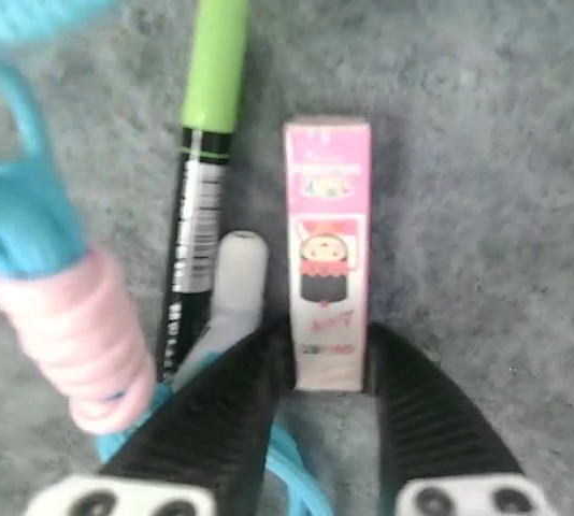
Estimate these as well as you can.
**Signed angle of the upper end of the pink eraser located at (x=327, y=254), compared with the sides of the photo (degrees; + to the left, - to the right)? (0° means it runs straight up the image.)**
0

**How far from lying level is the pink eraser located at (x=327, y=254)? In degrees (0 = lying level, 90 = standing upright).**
6°

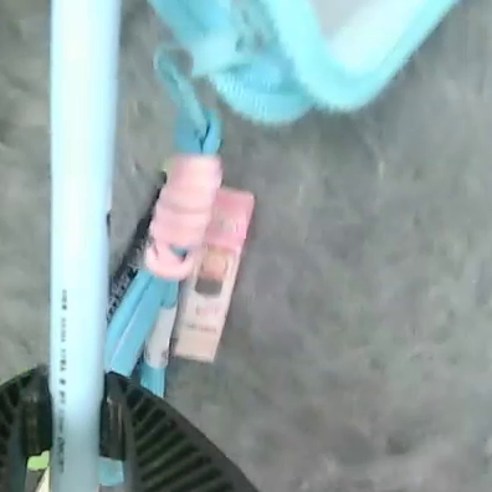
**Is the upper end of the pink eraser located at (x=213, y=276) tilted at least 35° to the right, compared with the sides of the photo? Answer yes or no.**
no

